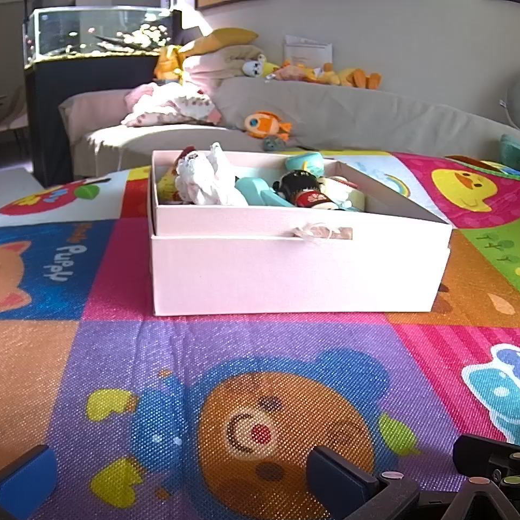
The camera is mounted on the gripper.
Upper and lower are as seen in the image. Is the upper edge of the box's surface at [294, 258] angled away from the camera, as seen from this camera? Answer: No.
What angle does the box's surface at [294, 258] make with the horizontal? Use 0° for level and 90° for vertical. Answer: 88°.
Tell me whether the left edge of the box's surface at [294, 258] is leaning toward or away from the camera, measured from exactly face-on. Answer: Toward.
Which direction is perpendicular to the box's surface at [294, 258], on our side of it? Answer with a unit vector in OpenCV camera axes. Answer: x=0.23, y=0.40, z=-0.89
